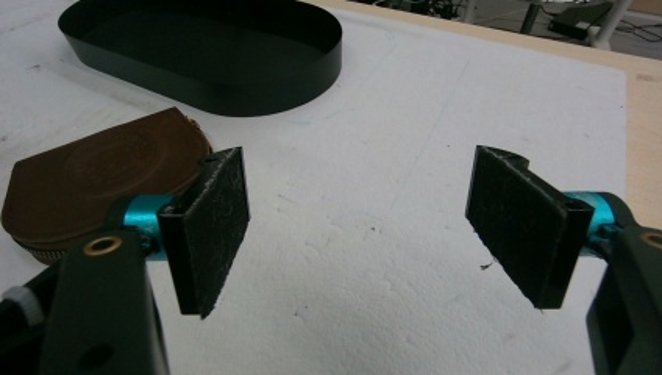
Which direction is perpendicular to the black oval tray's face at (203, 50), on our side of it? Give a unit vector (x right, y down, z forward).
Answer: (-0.03, -0.65, -0.76)
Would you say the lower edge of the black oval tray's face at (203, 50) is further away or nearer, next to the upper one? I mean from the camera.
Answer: nearer
